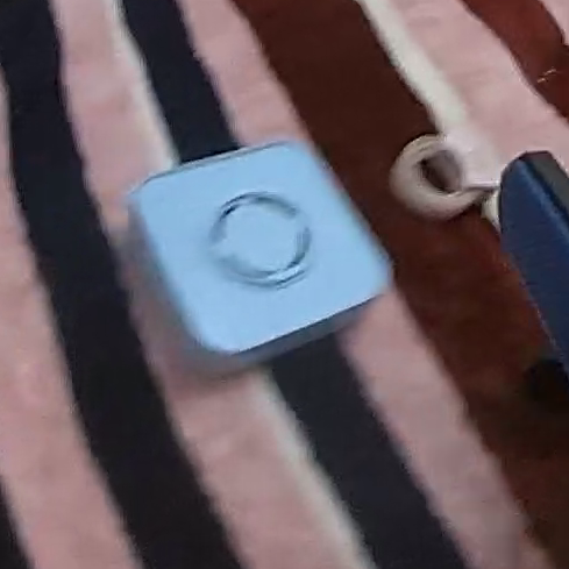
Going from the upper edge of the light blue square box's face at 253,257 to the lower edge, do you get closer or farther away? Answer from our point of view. closer
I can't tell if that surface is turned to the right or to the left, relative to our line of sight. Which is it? to the right
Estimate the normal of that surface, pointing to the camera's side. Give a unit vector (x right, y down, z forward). [0.27, -0.42, -0.87]
